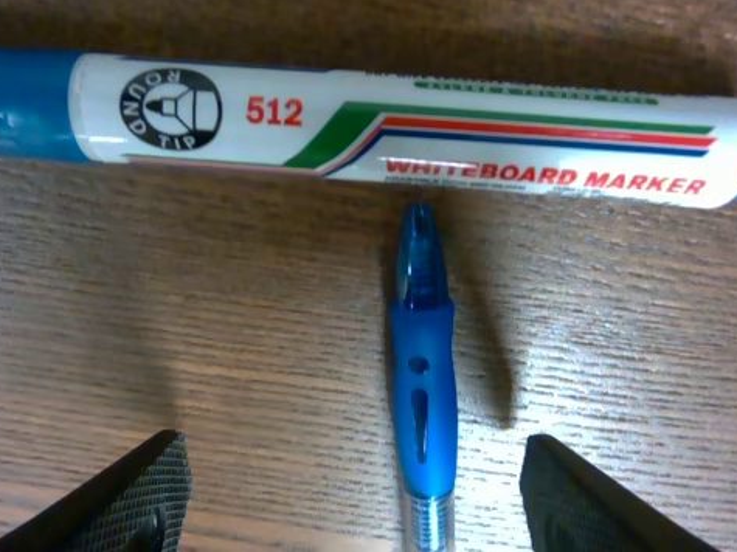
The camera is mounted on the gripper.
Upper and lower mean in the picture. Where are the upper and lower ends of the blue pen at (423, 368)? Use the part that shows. (418, 205) and (428, 551)
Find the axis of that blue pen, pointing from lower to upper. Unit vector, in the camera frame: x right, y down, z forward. x=-0.06, y=-0.94, z=-0.33
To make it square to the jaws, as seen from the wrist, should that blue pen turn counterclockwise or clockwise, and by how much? Turn it clockwise by 4 degrees.
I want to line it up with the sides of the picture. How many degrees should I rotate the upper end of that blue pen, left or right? Turn it right by 2 degrees.
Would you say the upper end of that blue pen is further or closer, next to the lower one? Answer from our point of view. Closer.
